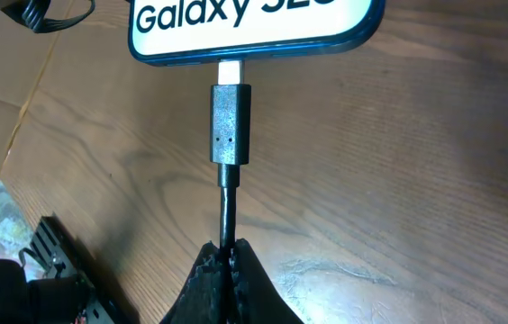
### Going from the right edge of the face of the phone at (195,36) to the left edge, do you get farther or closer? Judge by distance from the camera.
Farther

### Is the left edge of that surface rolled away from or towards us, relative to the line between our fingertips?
Away from us

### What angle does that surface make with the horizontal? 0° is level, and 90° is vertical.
17°

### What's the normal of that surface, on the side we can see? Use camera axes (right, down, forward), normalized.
x=-0.37, y=0.02, z=-0.93

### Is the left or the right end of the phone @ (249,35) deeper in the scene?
The left end

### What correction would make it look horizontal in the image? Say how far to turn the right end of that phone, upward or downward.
Turn it 2° downward

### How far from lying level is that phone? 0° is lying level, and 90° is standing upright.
13°

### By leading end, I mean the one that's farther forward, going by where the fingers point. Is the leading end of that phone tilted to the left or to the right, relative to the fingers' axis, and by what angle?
63° to the left

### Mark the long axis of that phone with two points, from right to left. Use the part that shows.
(380,31) and (128,40)

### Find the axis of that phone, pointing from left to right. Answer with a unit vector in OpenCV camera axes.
x=0.94, y=0.15, z=-0.32

